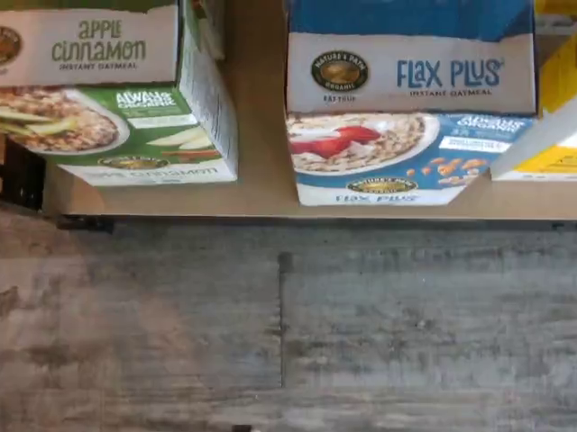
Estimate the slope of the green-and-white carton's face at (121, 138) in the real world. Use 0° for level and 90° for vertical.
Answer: 87°
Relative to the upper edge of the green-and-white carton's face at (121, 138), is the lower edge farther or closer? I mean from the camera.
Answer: farther
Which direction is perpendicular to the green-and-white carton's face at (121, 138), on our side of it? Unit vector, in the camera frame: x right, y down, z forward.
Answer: x=0.03, y=0.98, z=-0.18
